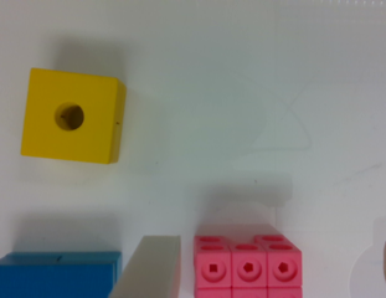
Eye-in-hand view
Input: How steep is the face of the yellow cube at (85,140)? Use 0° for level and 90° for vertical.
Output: 0 degrees
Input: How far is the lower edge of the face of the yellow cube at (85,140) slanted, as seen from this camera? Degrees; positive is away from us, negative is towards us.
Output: -3
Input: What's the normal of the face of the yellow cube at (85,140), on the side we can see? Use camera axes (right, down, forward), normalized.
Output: (0.02, -0.02, -1.00)
